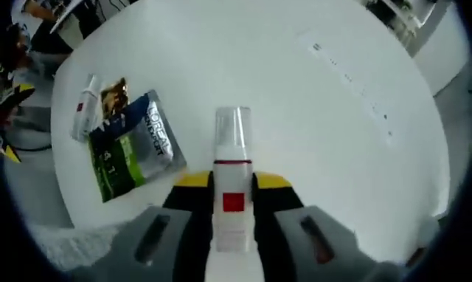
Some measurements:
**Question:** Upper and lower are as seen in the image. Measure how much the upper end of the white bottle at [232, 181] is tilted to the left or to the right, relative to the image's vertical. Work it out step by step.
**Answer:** Ends: upper [230, 106]; lower [235, 253]
Result: Left by 2 degrees

